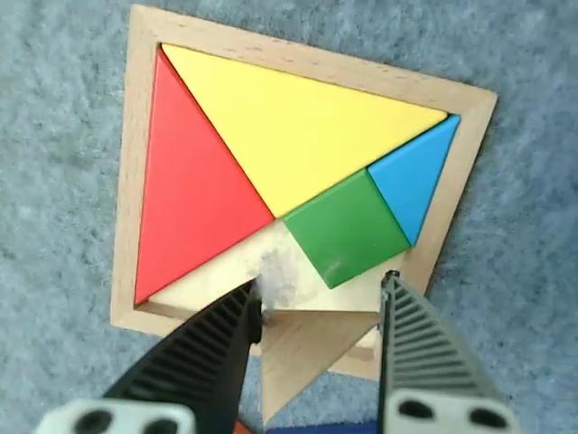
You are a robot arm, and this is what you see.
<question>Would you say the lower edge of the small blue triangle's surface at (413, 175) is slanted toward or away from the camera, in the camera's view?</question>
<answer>Away from the camera</answer>
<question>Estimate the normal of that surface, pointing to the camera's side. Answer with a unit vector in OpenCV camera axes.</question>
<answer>(-0.04, 0.38, -0.92)</answer>
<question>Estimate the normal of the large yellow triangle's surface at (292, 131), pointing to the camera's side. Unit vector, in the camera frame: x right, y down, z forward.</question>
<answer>(-0.05, 0.36, -0.93)</answer>
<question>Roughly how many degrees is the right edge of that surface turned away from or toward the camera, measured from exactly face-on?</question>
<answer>Toward the camera by 2 deg</answer>
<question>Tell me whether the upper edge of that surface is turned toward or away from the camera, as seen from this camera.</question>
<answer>Toward the camera</answer>
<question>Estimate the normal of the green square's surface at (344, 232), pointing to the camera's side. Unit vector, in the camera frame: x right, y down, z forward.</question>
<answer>(-0.04, 0.37, -0.93)</answer>
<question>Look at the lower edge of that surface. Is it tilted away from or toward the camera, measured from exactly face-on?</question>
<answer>Away from the camera</answer>
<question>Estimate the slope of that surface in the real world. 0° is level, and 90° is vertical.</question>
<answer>1 deg</answer>
